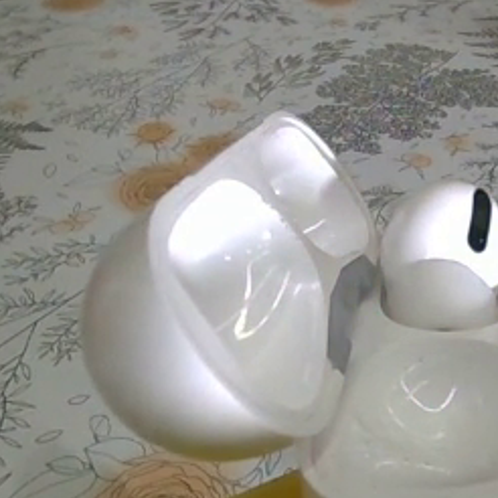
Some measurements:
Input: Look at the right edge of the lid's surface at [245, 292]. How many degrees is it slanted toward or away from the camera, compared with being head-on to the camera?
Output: Away by 32 degrees
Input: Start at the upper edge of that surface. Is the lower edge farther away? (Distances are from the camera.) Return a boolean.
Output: False
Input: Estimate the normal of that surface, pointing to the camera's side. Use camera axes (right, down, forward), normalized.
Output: [0.48, -0.44, -0.75]
